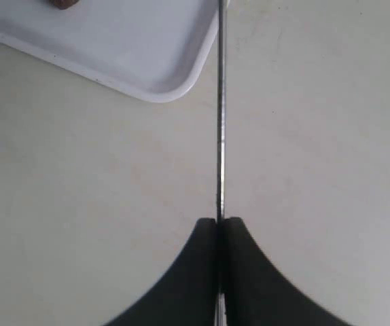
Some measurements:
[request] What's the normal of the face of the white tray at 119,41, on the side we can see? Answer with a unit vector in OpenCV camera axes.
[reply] (0.04, -0.04, -1.00)
